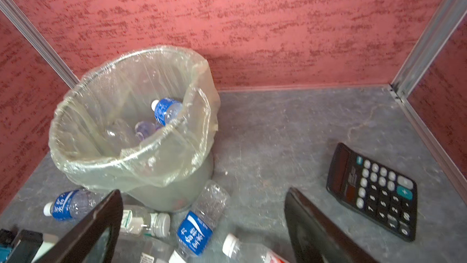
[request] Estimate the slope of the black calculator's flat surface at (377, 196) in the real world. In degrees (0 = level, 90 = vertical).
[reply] 8 degrees
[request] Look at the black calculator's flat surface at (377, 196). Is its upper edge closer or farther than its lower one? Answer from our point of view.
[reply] farther
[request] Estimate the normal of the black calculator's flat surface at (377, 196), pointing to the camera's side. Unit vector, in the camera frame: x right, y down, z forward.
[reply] (0.02, -0.49, -0.87)
